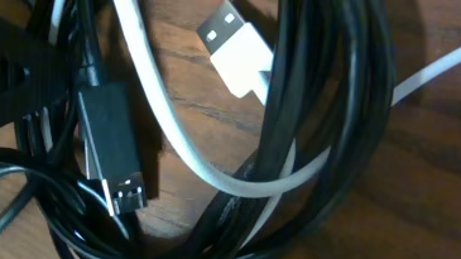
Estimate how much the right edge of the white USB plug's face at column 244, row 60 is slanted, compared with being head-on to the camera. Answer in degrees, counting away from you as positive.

-25

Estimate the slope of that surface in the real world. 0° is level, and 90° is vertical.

13 degrees

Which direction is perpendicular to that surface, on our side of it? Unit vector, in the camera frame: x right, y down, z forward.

x=-0.44, y=0.02, z=-0.90

